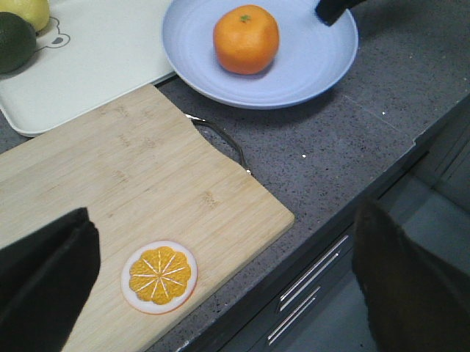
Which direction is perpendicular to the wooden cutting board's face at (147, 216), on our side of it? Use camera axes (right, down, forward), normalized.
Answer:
x=0.01, y=-0.60, z=-0.80
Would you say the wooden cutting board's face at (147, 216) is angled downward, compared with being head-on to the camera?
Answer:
no
